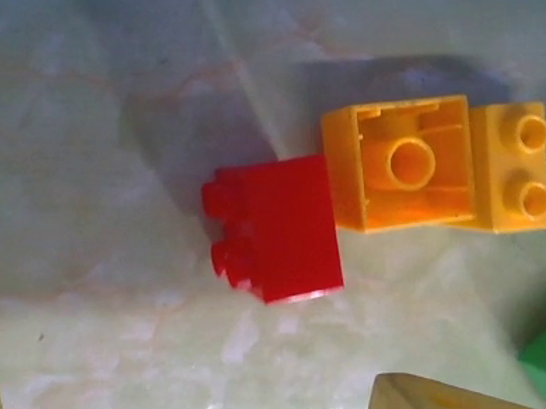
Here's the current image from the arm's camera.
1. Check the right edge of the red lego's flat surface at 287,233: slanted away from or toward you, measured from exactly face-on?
Away from me.
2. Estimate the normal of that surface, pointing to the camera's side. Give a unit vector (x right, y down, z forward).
[0.29, 0.04, -0.95]
